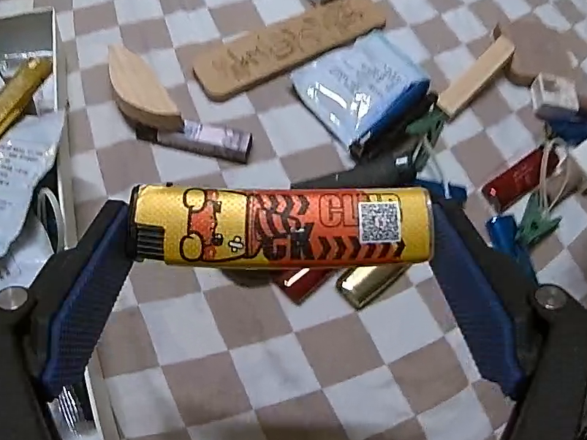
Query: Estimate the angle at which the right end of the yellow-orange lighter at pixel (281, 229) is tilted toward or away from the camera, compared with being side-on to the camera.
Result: Away by 2 degrees.
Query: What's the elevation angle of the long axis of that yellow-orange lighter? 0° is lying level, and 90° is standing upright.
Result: 3 degrees.
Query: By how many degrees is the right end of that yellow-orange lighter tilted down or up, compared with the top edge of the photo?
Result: 0 degrees.
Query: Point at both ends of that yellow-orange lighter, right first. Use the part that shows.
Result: (432, 224) and (130, 223)
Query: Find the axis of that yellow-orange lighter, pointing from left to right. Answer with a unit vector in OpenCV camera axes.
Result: (1.00, 0.00, 0.06)
